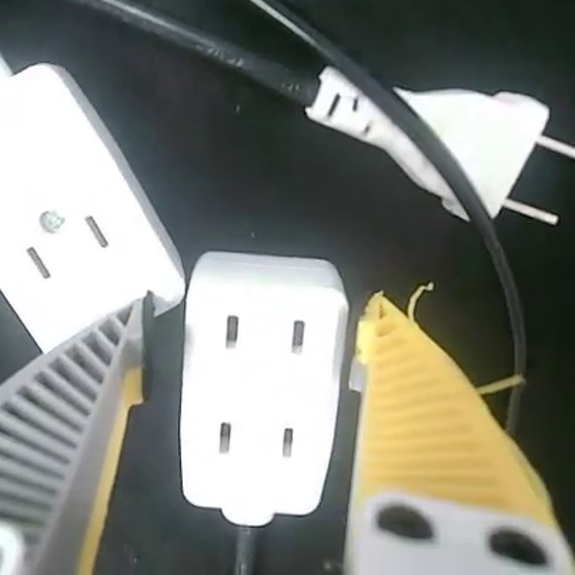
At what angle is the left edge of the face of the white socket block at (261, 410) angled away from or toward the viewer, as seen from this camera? 4 degrees away.
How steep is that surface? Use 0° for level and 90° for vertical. 4 degrees.
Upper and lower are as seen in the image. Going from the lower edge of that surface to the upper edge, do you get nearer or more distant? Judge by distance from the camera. Nearer.
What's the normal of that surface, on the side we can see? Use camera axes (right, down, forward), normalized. (-0.02, 0.35, -0.94)
